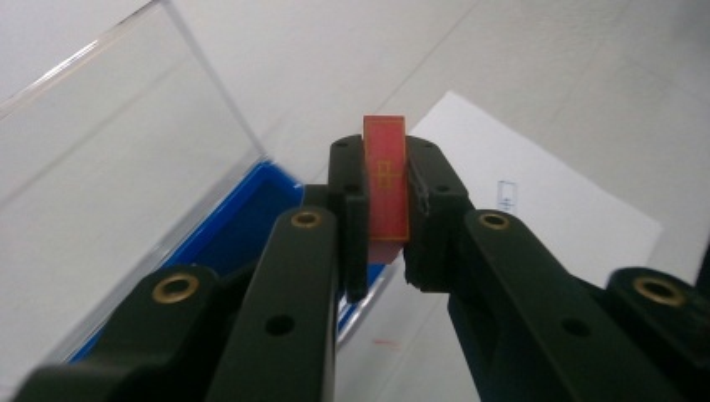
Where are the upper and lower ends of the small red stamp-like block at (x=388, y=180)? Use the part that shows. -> (x=383, y=114) and (x=393, y=244)
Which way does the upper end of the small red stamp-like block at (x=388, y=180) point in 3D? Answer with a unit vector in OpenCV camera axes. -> [-0.05, -0.96, 0.26]
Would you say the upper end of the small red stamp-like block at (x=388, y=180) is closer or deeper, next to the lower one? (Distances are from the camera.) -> deeper
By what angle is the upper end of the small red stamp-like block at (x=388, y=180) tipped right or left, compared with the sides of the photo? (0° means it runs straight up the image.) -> left by 4 degrees
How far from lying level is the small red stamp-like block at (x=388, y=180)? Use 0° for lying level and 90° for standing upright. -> 8 degrees
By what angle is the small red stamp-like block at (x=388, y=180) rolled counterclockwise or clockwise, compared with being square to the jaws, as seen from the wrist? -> counterclockwise by 3 degrees
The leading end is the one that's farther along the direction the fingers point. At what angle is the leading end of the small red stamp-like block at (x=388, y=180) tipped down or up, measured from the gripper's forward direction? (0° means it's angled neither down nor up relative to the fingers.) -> up by 57 degrees
